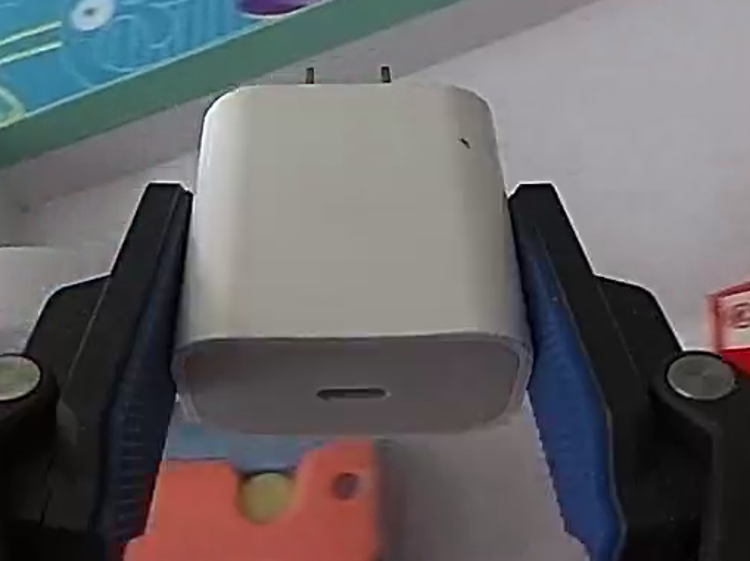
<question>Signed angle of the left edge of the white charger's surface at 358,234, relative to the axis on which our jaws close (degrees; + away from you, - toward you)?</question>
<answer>1</answer>
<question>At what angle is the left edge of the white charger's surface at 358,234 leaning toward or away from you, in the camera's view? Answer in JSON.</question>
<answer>{"direction": "away", "degrees": 1}</answer>
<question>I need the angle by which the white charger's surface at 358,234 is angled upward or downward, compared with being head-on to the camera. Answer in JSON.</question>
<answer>{"direction": "up", "degrees": 35}</answer>
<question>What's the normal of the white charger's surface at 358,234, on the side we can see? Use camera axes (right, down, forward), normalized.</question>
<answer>[0.01, -0.54, -0.84]</answer>
